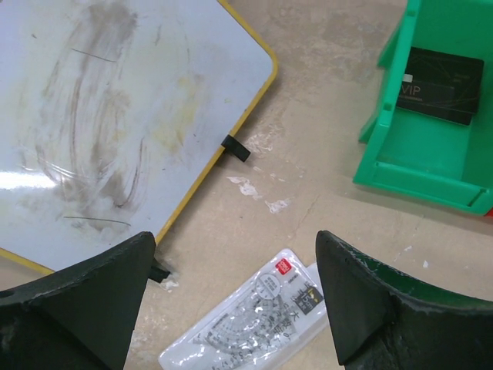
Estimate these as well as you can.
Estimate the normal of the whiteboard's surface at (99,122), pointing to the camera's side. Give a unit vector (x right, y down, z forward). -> [0.39, 0.15, -0.91]
